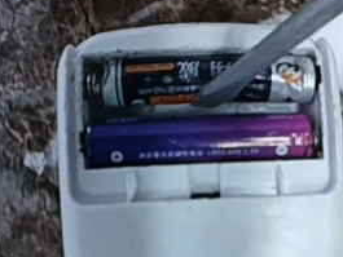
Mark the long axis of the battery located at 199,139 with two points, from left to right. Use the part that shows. 84,144 and 315,138
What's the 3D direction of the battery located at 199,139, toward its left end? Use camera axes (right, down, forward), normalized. [-1.00, 0.03, 0.03]
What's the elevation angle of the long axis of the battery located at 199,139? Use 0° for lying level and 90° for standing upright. 8°
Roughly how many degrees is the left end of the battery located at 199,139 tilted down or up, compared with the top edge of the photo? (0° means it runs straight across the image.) 2° down
